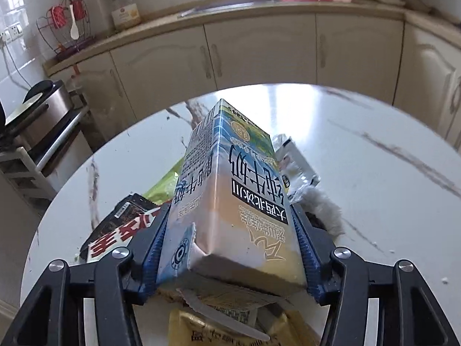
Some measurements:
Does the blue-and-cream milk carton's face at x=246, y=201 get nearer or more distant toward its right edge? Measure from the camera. More distant
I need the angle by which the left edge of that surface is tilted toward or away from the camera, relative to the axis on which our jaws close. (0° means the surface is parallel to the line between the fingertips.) 35 degrees toward
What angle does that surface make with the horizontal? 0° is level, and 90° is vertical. 45 degrees
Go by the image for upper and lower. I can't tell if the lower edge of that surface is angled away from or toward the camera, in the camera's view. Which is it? Toward
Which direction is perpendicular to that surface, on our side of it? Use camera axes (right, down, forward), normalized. (0.58, -0.58, -0.57)
